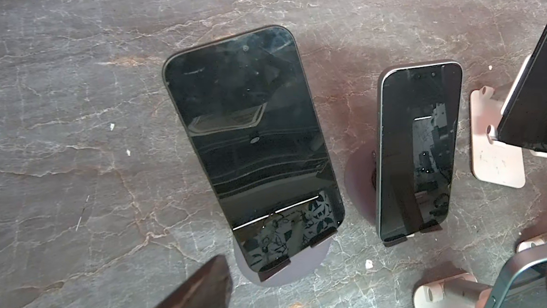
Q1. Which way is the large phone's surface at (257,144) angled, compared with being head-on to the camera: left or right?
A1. right

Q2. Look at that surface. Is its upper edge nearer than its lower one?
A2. yes

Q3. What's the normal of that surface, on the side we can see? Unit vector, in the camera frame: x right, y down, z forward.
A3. [0.20, 0.39, -0.90]

